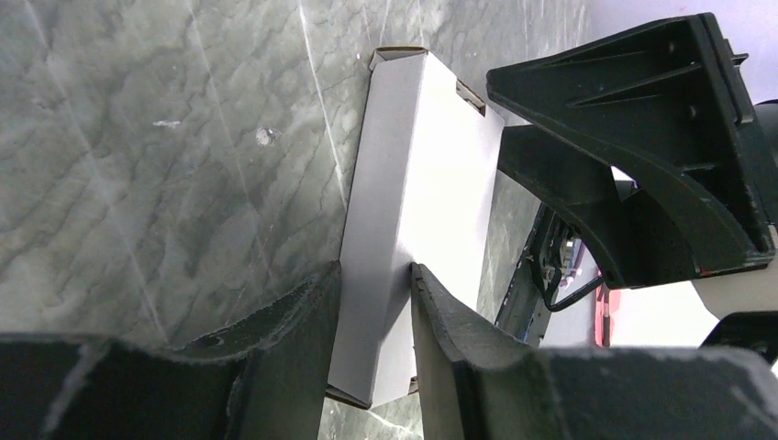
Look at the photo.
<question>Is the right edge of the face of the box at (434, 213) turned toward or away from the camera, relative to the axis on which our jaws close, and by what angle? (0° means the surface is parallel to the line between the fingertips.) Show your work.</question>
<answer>Normal (right, down, forward): x=0.79, y=0.10, z=-0.61
Line between the fingertips: x=1.00, y=0.01, z=0.00
Result: 52° away from the camera</answer>
